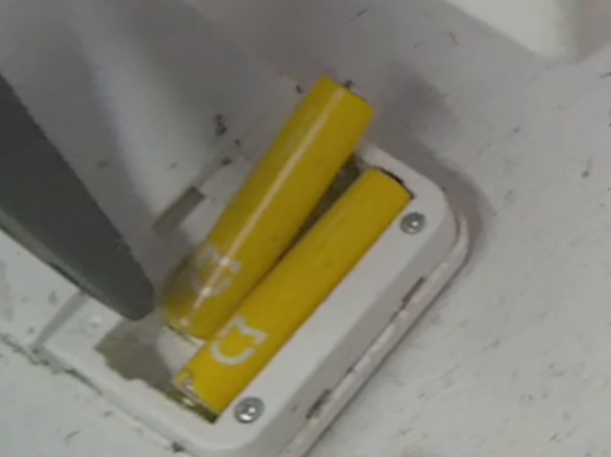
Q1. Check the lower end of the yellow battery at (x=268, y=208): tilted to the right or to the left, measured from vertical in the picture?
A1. left

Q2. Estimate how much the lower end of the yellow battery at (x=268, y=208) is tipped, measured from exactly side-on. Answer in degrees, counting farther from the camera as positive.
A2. -1

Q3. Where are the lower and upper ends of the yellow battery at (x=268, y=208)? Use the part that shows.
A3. (x=179, y=331) and (x=353, y=92)

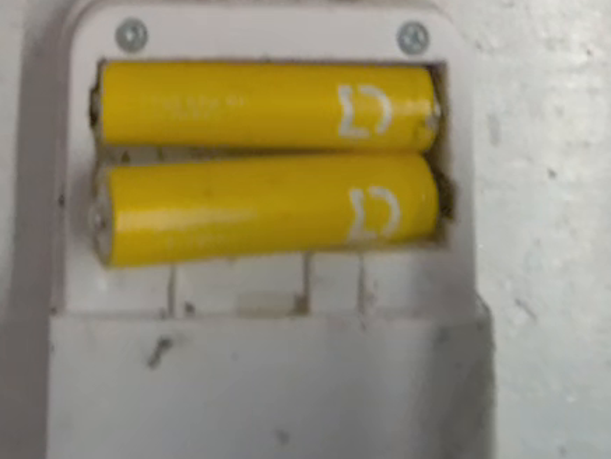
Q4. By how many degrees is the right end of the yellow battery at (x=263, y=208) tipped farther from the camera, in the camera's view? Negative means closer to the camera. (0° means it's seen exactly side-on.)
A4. 18

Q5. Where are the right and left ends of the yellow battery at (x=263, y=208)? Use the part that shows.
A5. (x=438, y=197) and (x=93, y=219)

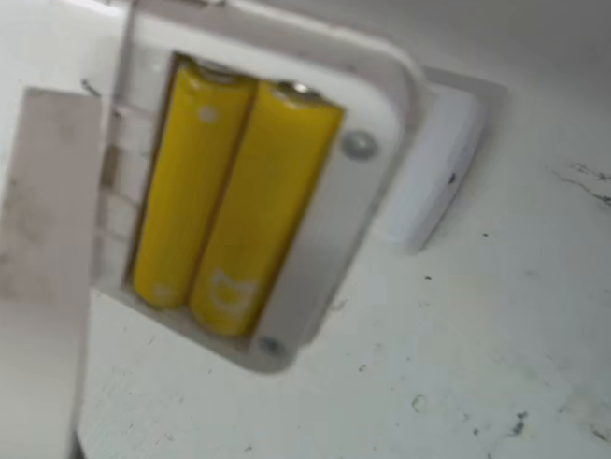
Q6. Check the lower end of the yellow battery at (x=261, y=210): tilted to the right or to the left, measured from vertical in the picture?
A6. left

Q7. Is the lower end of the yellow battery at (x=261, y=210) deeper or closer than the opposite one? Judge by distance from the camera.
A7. deeper

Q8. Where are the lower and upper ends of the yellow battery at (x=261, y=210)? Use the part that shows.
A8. (x=214, y=333) and (x=309, y=87)

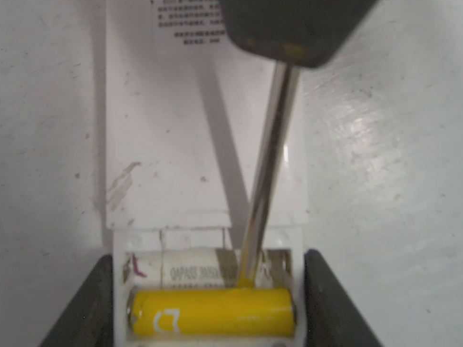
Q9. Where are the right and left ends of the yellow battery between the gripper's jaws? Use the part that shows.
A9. (x=294, y=311) and (x=127, y=312)

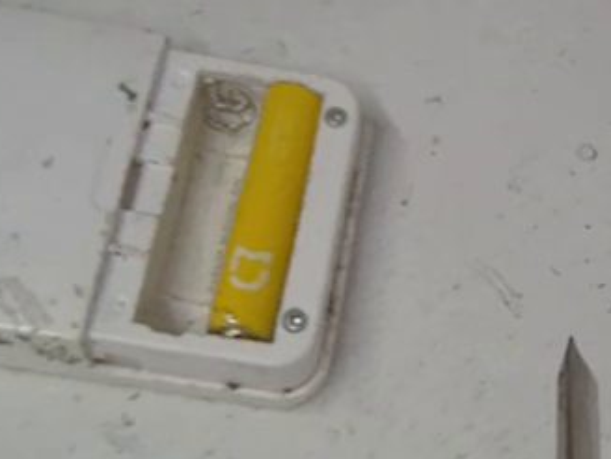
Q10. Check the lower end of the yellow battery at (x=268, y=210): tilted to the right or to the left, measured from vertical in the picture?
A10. left

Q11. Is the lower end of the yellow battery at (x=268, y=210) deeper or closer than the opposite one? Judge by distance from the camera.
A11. closer

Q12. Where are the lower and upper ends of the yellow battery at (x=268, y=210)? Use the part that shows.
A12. (x=238, y=338) and (x=299, y=83)

